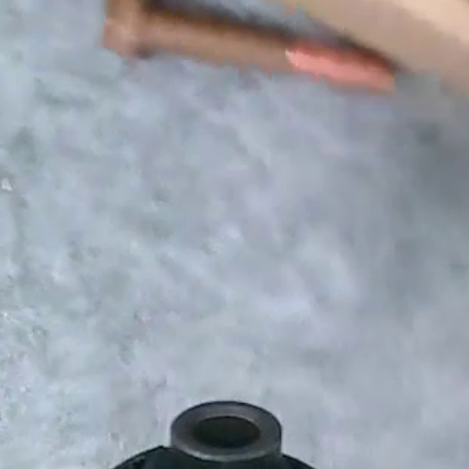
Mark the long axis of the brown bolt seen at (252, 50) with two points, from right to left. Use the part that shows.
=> (397, 72) and (103, 26)
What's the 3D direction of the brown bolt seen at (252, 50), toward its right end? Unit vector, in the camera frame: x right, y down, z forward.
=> (0.99, 0.11, 0.07)
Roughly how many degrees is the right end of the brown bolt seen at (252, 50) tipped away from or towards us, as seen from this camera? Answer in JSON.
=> {"direction": "away", "degrees": 4}
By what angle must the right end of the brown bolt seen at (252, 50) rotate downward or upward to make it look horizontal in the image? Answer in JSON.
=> {"turn": "up", "degrees": 9}
